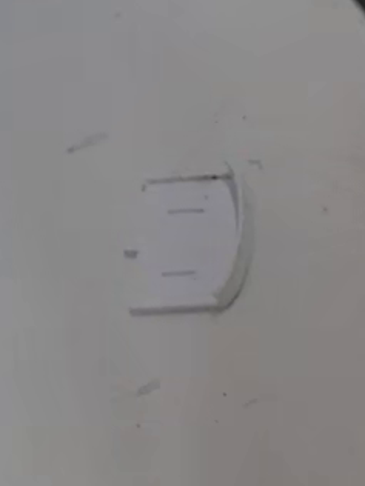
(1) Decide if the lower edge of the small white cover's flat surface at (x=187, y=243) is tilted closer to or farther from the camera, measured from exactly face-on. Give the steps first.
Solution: Normal (right, down, forward): (-0.49, -0.44, -0.75)
Result: Closer
